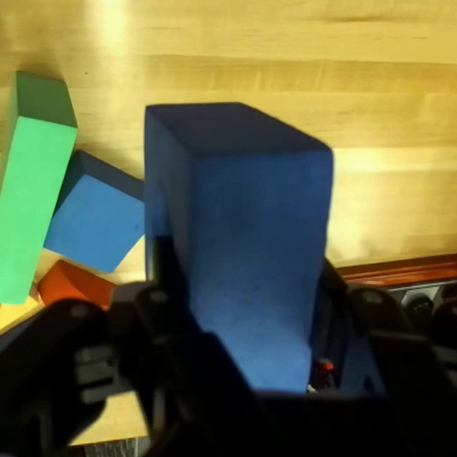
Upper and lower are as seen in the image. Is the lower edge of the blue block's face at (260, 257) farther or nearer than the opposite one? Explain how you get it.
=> Normal (right, down, forward): (0.26, 0.33, -0.91)
Result: farther
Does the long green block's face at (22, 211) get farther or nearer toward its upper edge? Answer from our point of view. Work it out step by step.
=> Normal (right, down, forward): (0.34, 0.60, -0.73)
Result: nearer
